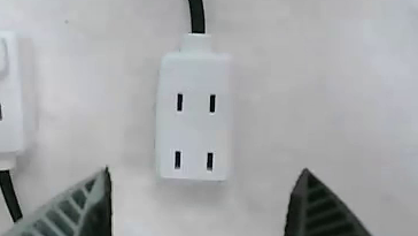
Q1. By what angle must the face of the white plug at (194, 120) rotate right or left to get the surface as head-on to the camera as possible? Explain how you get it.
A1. Normal (right, down, forward): (0.02, 0.28, -0.96)
Result: 0°

